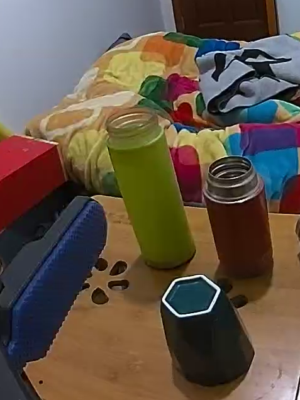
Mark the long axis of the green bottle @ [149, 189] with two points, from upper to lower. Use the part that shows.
[129, 109] and [173, 267]
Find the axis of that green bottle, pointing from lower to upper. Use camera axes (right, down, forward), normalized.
[-0.23, -0.82, -0.53]
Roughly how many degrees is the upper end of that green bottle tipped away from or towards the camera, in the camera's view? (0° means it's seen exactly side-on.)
towards by 32°
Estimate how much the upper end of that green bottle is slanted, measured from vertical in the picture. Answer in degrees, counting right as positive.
-16
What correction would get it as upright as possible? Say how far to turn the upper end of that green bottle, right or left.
0°
